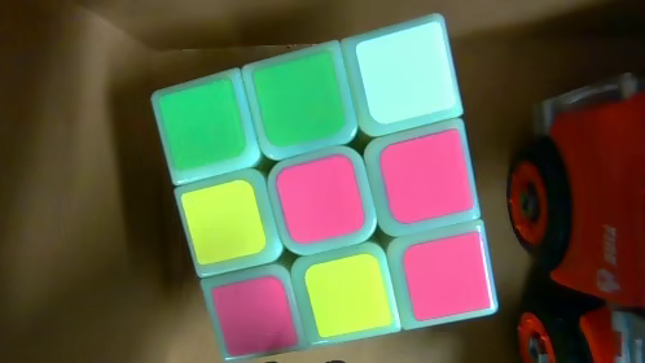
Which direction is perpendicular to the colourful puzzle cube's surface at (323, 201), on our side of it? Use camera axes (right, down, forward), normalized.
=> x=-0.06, y=0.03, z=-1.00
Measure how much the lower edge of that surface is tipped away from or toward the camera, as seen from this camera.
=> Away from the camera by 5 degrees.
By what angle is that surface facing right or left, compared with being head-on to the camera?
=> Left by 4 degrees.
